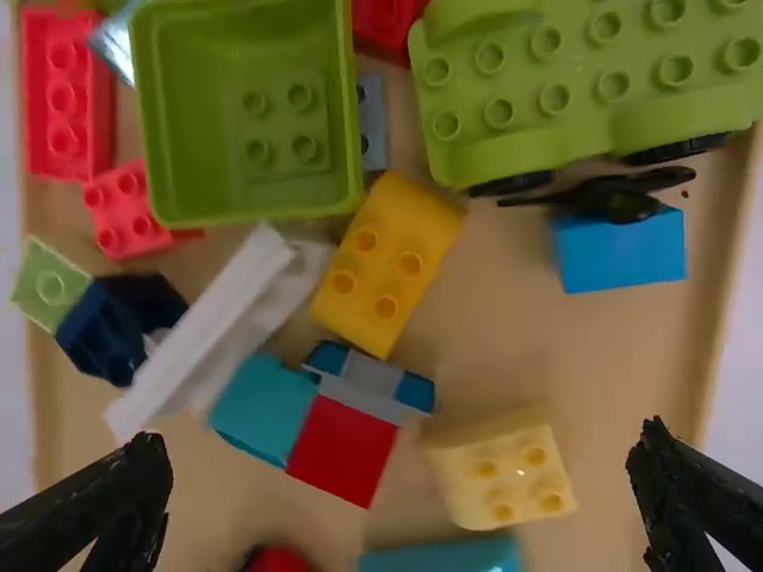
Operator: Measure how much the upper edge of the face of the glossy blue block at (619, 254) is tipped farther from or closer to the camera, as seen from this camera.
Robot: 6° closer
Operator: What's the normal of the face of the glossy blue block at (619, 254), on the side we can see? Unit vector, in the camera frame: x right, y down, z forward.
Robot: (-0.24, 0.17, -0.96)
